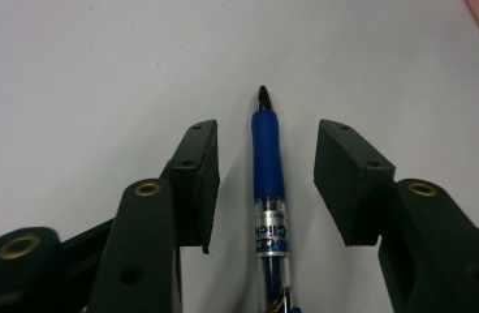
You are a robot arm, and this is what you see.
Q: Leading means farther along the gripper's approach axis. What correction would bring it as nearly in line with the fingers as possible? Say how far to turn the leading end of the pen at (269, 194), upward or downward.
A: turn it downward by 48°
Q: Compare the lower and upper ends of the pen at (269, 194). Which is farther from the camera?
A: the upper end
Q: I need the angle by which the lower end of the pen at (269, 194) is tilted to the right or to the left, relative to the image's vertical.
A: to the right by 4°
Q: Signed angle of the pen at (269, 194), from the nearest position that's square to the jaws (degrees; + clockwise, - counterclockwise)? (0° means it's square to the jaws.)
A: -2
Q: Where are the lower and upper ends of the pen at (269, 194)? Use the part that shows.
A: (276, 312) and (262, 86)
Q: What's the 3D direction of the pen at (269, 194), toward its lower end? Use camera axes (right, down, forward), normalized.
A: [0.02, 0.91, -0.42]
